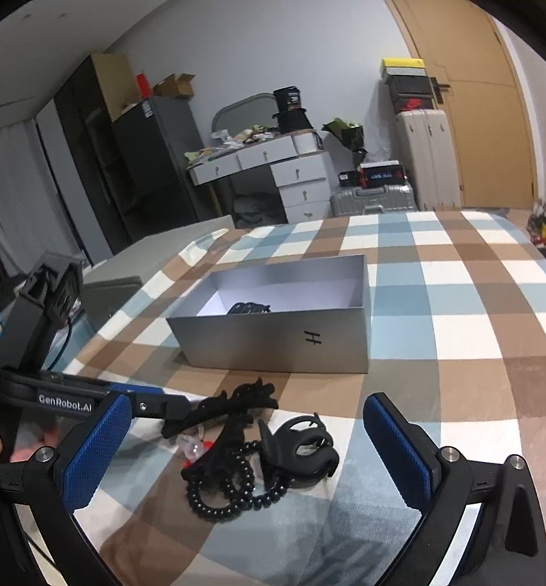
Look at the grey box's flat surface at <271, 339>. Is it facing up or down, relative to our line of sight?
Down
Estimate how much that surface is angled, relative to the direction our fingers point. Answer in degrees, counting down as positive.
23
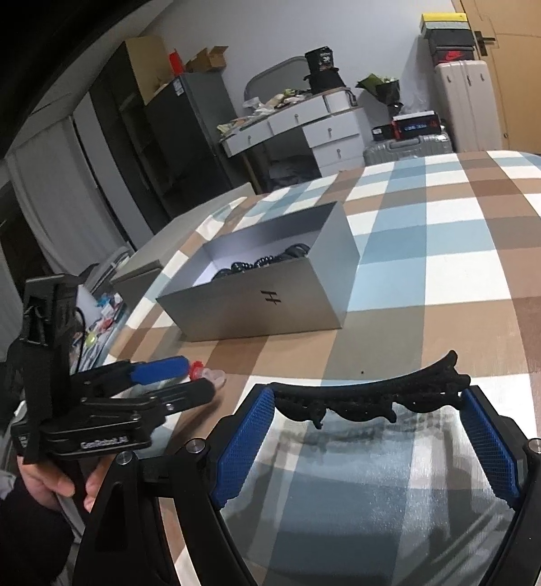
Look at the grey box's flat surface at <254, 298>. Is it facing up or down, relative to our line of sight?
Down
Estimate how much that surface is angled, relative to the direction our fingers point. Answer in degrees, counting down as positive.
30
